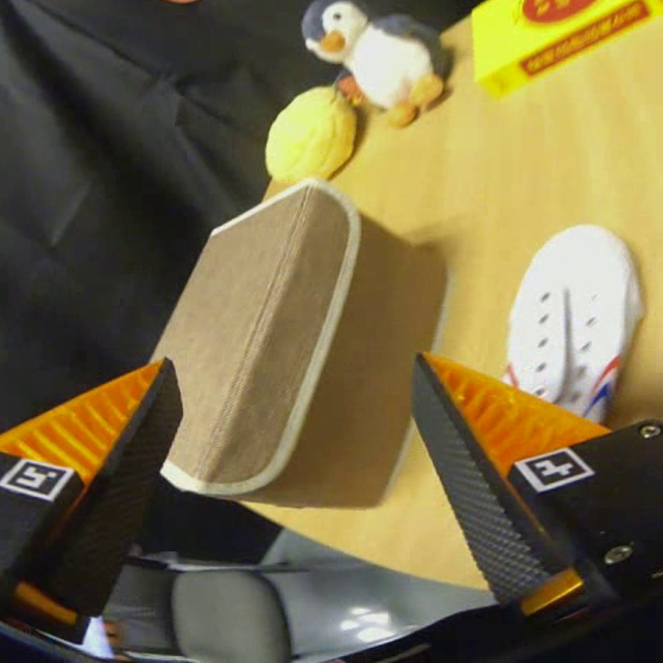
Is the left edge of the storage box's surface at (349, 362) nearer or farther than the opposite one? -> nearer
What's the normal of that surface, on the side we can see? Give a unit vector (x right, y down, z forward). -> [0.60, -0.04, -0.80]
